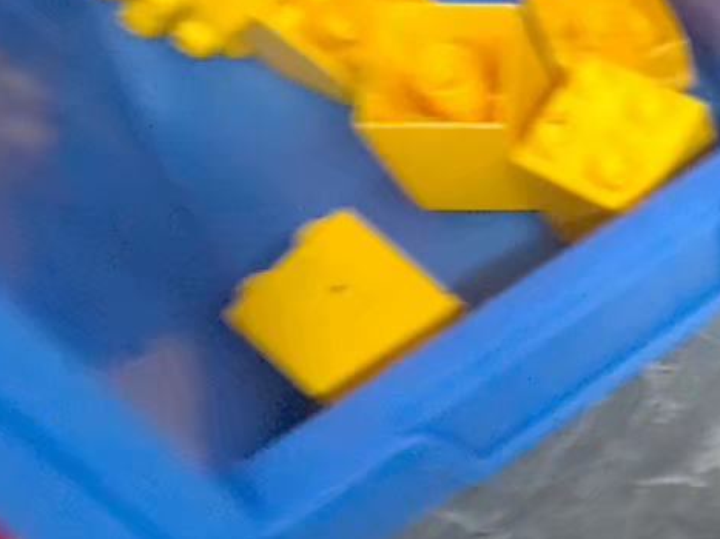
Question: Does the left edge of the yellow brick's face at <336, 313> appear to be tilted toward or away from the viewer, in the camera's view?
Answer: away

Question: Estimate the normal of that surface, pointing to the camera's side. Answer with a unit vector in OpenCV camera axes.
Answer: (-0.39, -0.42, -0.82)

